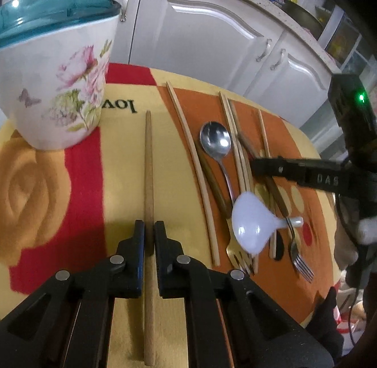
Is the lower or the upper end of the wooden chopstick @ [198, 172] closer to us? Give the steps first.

Ends: upper [168, 81]; lower [218, 266]
Axis, lower to upper (right, down, forward): [-0.21, -0.91, 0.36]
Result: lower

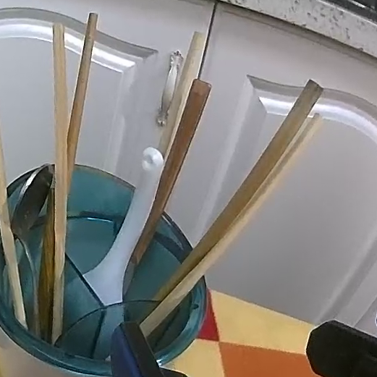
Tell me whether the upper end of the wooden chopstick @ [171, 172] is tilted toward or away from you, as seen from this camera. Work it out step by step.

Ends: upper [202, 79]; lower [135, 263]
Axis, lower to upper (right, down, forward): [0.36, -0.91, -0.21]
Result: toward

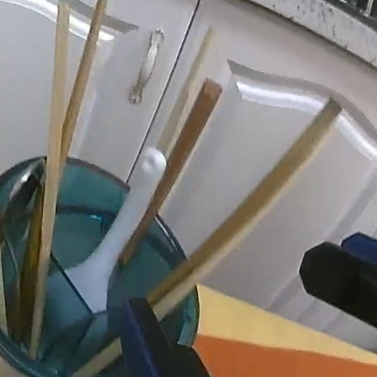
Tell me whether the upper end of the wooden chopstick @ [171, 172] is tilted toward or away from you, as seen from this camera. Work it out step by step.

Ends: upper [215, 80]; lower [123, 263]
Axis, lower to upper (right, down, forward): [0.46, -0.85, -0.25]
Result: toward

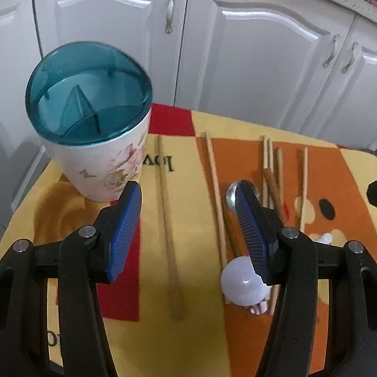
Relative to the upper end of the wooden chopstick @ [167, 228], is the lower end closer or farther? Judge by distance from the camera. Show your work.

Ends: lower [179, 319]; upper [159, 135]
Axis, upper to lower (right, down, forward): [0.14, 0.85, -0.51]
Result: closer

